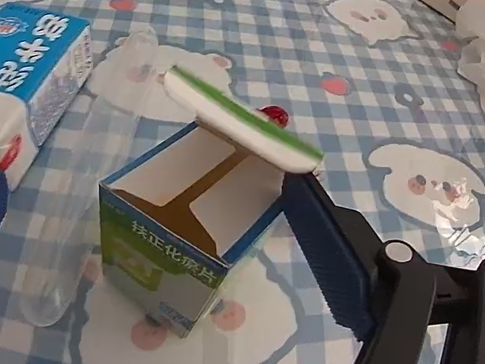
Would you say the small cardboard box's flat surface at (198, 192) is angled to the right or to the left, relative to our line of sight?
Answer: Right.
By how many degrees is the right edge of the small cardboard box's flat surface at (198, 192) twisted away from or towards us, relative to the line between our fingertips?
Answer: Away by 4 deg.
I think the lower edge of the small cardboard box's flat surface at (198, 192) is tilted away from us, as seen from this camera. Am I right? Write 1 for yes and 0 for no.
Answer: 0
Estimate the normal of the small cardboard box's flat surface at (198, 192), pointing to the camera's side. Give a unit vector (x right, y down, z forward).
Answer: [0.22, -0.66, -0.72]
